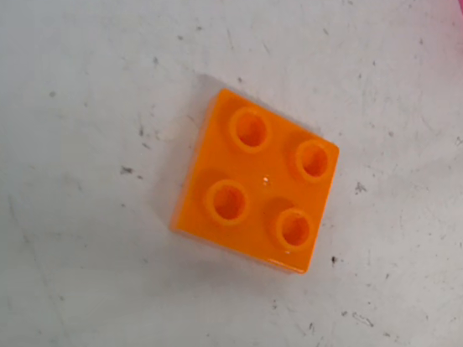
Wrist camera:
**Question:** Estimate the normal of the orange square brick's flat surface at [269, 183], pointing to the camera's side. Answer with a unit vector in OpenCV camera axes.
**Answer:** (0.27, -0.16, -0.95)

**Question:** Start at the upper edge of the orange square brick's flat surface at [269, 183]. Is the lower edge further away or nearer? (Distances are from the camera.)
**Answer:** nearer

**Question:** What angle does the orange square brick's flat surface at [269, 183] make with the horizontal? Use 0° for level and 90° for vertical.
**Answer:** 3°

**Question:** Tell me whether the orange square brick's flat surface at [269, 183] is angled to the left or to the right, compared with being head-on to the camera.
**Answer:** to the right

